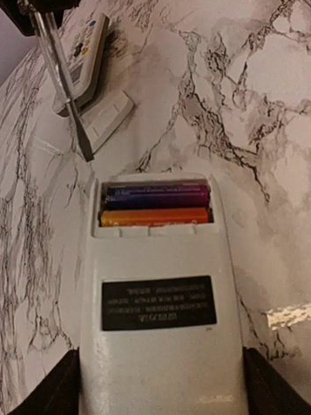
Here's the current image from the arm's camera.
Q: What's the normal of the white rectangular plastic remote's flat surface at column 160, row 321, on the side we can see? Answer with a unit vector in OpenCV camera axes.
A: x=-0.02, y=-0.57, z=-0.82
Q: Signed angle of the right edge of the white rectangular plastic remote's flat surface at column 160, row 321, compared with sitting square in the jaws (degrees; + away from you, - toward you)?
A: 1
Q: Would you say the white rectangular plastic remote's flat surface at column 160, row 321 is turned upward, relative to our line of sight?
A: yes
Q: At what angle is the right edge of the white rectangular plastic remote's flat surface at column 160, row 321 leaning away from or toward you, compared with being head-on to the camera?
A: 0 deg
